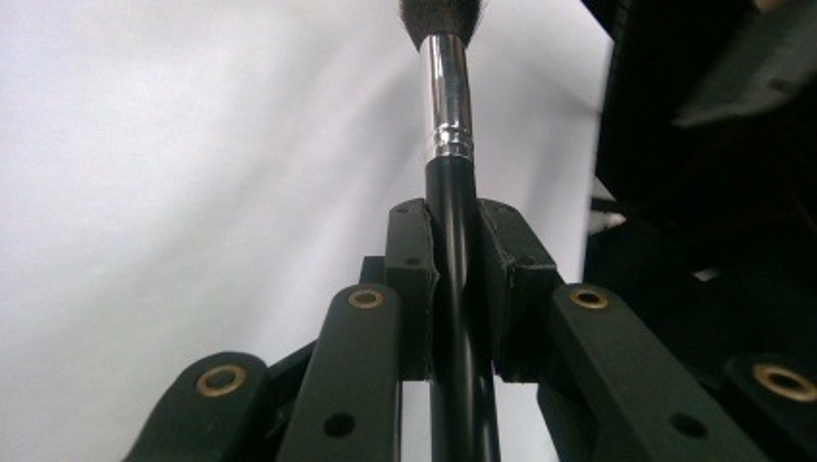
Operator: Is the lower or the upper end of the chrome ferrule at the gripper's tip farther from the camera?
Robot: Upper
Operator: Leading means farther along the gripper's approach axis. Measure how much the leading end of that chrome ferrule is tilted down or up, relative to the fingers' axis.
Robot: Up by 44°
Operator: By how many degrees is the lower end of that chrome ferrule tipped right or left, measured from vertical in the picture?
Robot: Right by 4°
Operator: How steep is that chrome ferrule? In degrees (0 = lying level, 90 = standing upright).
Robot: 3°
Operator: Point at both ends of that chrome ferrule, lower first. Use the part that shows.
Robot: (x=452, y=161) and (x=442, y=33)
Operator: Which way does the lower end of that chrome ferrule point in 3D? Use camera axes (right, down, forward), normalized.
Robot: [0.01, 0.88, -0.48]
